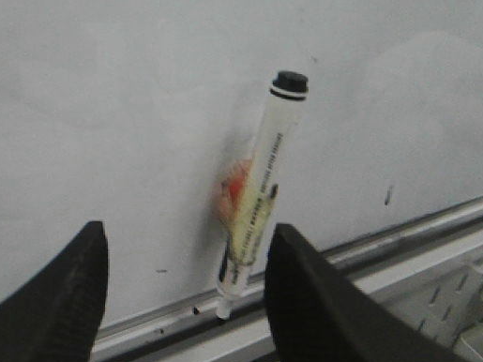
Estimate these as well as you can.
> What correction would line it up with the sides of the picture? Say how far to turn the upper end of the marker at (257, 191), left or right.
Turn it left by 16 degrees.
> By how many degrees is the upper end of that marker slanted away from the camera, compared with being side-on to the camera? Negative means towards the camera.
-32
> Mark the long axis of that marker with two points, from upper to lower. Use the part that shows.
(292, 71) and (220, 318)
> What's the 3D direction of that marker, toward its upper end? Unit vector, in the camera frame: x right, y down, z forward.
(0.24, -0.84, -0.48)
